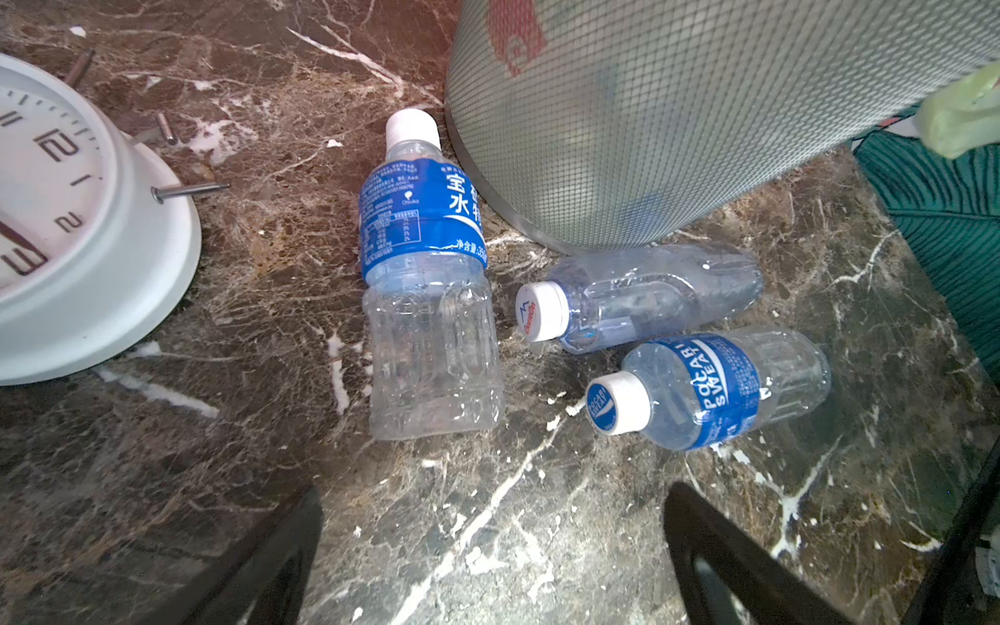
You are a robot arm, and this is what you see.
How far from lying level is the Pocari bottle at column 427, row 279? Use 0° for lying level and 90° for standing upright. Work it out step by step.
Ends: lower column 452, row 437; upper column 400, row 109
Axis, upper to lower (right, down, forward): x=0.20, y=0.97, z=-0.17
Up: x=0.36, y=-0.27, z=-0.89
Result: 2°.
